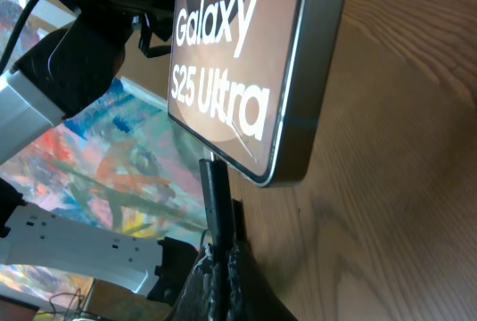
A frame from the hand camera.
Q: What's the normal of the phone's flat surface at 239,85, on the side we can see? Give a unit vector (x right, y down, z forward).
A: [-0.88, -0.01, -0.48]
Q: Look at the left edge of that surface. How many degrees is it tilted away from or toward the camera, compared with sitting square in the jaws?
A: away from the camera by 65°
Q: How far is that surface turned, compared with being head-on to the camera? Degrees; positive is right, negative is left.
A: -62
